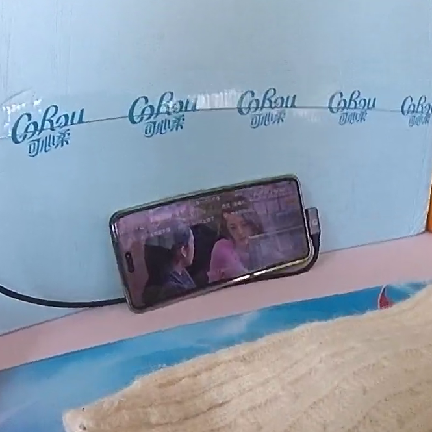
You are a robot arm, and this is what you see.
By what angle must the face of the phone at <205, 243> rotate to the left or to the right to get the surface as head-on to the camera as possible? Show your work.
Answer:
Normal (right, down, forward): x=0.34, y=-0.08, z=-0.94
Result: Turn it 19° left.
